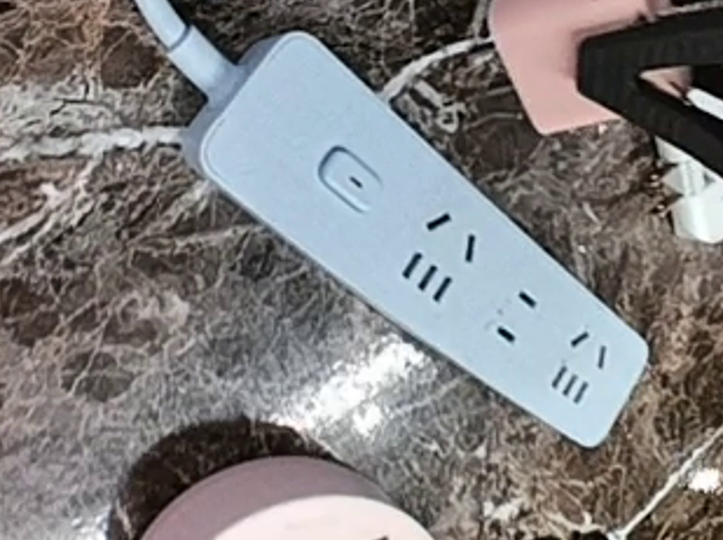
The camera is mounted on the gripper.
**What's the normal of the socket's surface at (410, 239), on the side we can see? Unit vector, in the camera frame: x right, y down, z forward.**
x=0.45, y=0.20, z=-0.87

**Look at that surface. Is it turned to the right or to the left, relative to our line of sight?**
Right.

